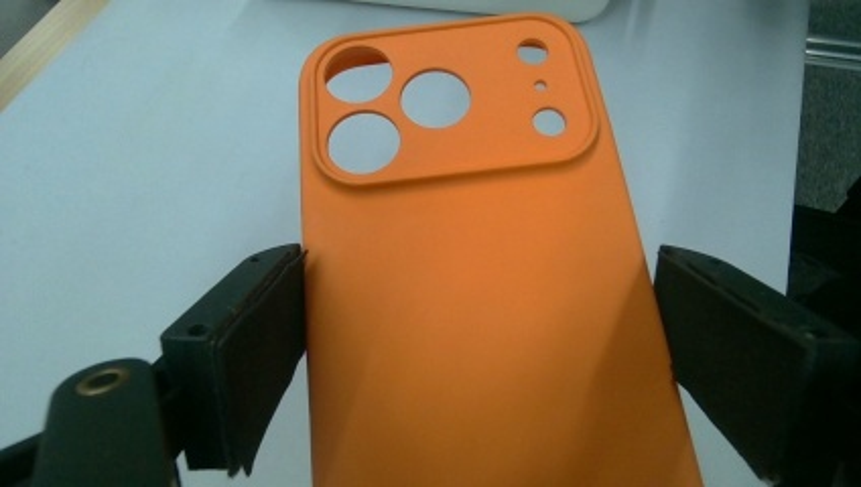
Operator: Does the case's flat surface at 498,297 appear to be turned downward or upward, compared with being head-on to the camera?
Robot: upward
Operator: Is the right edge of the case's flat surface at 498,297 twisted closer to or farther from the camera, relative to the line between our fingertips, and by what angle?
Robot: 1° closer to the camera
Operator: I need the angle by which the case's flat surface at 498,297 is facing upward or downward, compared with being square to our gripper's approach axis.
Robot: 33° upward
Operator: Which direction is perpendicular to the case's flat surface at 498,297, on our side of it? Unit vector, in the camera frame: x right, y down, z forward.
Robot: (-0.02, -0.27, -0.96)
